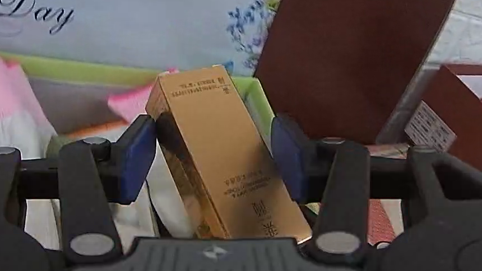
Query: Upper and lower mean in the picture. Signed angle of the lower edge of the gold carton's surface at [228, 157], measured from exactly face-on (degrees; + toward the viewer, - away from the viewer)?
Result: 21
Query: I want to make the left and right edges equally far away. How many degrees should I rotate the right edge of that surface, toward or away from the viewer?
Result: turn it toward the viewer by 14 deg
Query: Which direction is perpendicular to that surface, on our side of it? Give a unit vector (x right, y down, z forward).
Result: (0.26, -0.39, -0.88)
